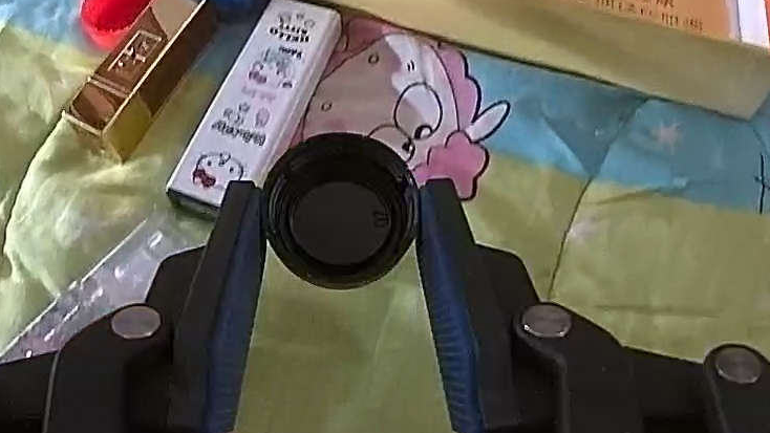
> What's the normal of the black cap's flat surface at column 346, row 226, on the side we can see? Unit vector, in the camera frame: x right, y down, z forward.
x=-0.11, y=-0.13, z=-0.99
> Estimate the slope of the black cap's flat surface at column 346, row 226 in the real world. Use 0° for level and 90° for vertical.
18 degrees
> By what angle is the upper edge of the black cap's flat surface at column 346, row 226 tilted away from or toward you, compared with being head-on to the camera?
away by 6 degrees
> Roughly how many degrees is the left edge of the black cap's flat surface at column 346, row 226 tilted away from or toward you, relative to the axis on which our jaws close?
away by 10 degrees
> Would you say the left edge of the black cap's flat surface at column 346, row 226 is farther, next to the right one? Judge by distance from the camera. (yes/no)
yes
